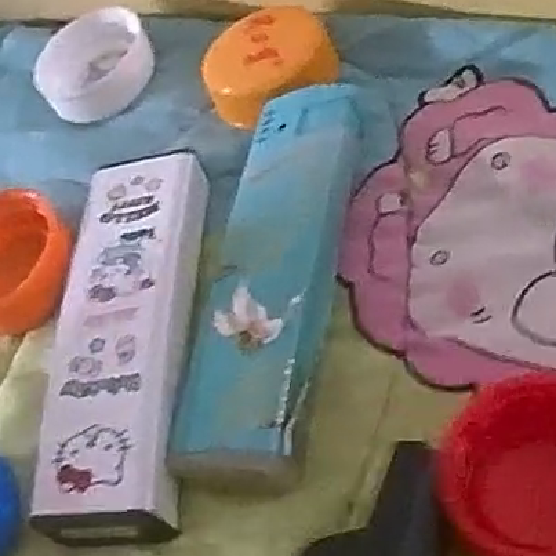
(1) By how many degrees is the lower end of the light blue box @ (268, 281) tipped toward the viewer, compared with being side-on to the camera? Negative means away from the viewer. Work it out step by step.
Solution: Ends: lower (226, 487); upper (320, 77)
Axis, upper to lower (right, down, forward): [-0.19, 0.83, -0.53]
Result: 34
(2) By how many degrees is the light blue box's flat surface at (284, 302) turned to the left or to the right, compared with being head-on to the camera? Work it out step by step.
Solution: Normal (right, down, forward): [-0.35, -0.56, -0.75]
Result: 24° left
